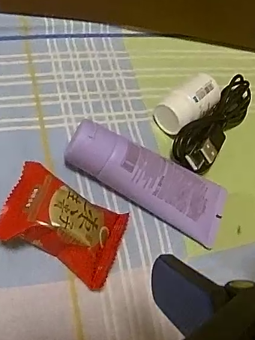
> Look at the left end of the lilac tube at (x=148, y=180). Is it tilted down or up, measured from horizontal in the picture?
Up.
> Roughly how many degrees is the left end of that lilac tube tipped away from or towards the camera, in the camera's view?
22° towards.
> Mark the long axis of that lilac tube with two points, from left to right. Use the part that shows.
(x=71, y=137) and (x=225, y=224)
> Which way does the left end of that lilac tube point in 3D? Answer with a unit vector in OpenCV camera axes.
x=-0.83, y=-0.46, z=-0.31
